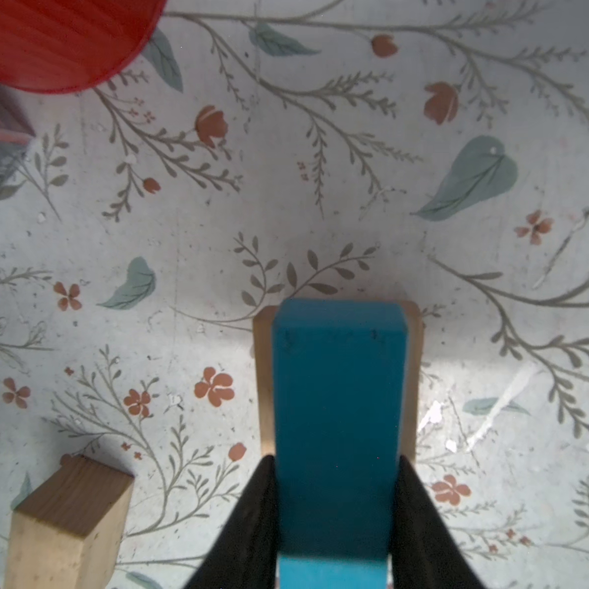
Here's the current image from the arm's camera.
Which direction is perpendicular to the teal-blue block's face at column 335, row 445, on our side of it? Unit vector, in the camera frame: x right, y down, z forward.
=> [-0.16, 0.28, -0.95]
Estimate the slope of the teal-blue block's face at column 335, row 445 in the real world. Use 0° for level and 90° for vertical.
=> 4°.
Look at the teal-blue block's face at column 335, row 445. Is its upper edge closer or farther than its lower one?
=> Closer.
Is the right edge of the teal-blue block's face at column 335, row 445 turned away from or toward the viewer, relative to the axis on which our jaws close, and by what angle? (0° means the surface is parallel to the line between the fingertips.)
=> 3° toward the viewer.
